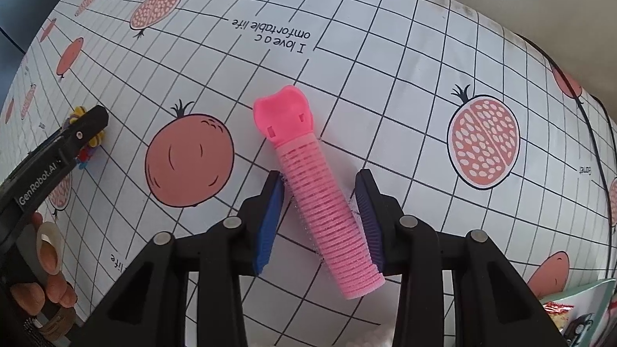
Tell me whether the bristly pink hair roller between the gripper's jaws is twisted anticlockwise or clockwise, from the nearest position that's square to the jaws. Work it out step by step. Ends: upper <272, 91>; lower <365, 294>
Axis, lower to upper (right, down, forward): (-0.40, -0.92, 0.01)
Fingers: (0.03, -0.48, 0.87)
Result: Anticlockwise.
